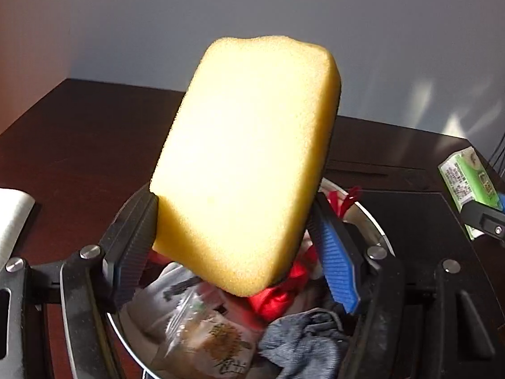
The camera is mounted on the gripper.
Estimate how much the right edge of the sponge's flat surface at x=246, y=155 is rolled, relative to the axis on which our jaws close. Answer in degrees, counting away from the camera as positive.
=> -21
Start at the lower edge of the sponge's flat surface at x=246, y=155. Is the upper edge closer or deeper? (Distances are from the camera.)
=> Deeper
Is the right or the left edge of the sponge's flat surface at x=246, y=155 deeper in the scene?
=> The left edge
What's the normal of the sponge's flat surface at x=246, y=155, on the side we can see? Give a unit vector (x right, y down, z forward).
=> (-0.28, -0.07, -0.96)
